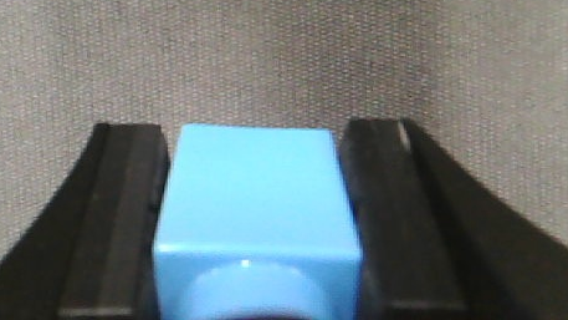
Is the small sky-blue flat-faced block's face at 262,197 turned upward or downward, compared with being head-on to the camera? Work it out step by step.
Normal (right, down, forward): x=0.07, y=-0.86, z=-0.51
Result: Up

